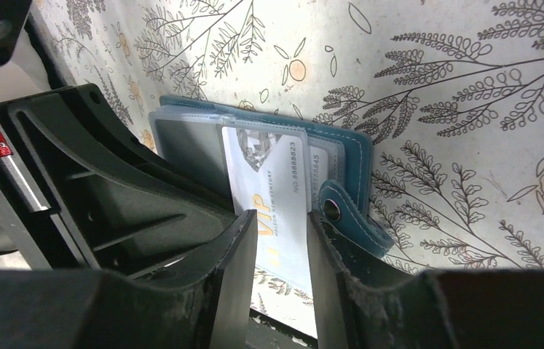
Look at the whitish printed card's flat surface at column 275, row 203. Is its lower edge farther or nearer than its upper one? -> Farther
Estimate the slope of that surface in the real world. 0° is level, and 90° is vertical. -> 9 degrees
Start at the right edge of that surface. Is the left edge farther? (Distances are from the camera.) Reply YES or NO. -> YES
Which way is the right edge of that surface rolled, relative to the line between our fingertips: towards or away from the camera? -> Towards
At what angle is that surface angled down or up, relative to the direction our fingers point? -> 20 degrees up
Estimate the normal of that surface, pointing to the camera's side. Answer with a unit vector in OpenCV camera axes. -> x=-0.57, y=0.41, z=-0.71
